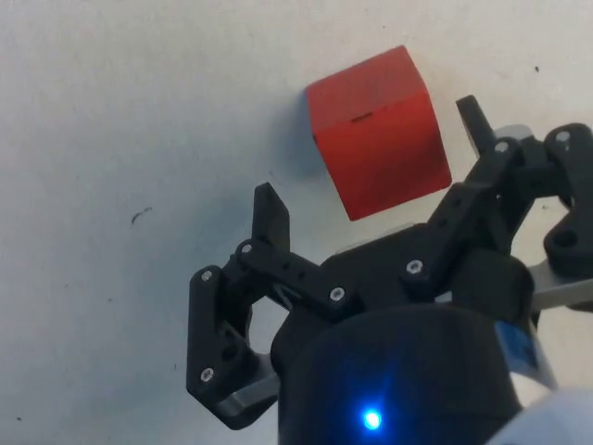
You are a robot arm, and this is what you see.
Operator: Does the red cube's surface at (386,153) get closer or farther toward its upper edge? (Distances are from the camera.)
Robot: Closer
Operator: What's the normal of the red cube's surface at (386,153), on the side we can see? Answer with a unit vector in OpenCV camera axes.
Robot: (-0.02, 0.60, -0.80)
